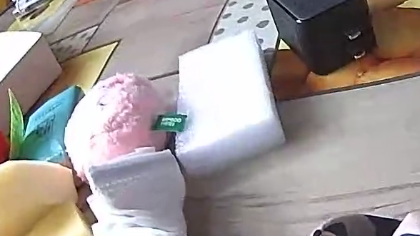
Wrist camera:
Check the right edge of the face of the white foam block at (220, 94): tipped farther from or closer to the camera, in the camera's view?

closer

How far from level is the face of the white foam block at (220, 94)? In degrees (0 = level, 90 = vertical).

5 degrees

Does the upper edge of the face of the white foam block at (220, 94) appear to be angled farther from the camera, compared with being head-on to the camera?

yes

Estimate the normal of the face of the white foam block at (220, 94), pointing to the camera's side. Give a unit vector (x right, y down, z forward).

(-0.40, -0.70, -0.59)

